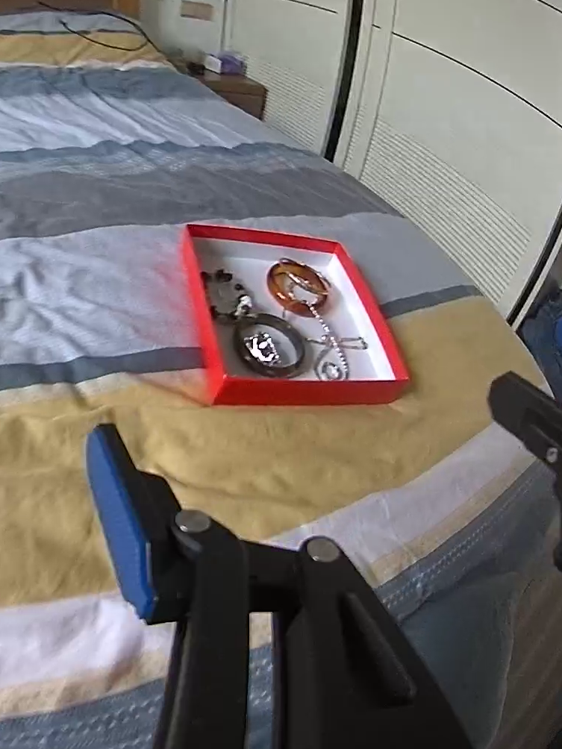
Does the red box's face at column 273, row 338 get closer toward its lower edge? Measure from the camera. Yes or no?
yes
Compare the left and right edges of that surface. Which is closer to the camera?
the left edge
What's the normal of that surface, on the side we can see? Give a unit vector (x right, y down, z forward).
[0.40, -0.60, -0.69]
